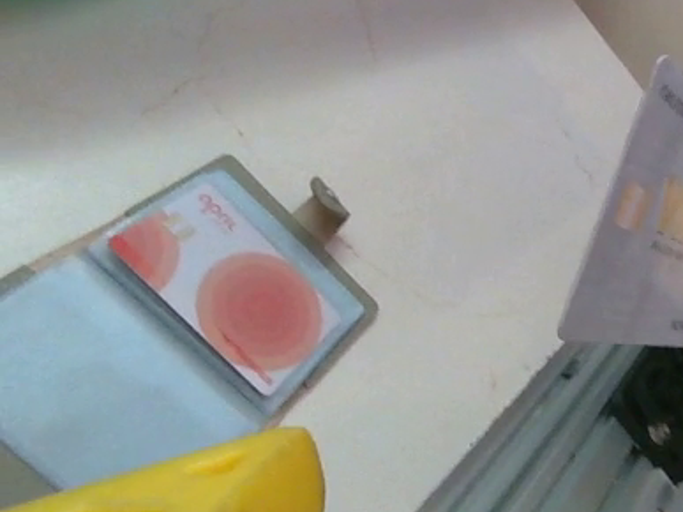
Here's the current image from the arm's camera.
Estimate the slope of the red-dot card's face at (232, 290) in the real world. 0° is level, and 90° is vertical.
2 degrees
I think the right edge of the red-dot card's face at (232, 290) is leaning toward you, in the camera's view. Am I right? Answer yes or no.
no
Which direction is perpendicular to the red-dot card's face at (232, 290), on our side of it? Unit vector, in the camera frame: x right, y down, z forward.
(0.49, -0.46, -0.74)
